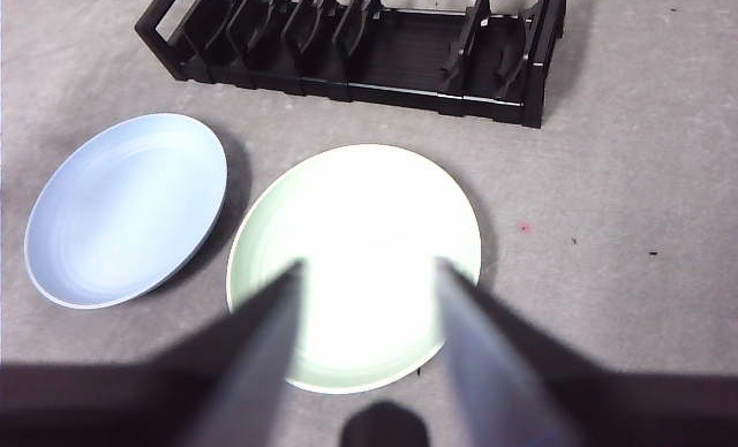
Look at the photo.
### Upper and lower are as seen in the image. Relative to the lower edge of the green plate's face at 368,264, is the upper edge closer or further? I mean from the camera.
Further.

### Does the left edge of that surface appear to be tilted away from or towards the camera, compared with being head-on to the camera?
Away.

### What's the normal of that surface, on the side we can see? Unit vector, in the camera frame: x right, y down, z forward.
[-0.24, -0.42, -0.88]

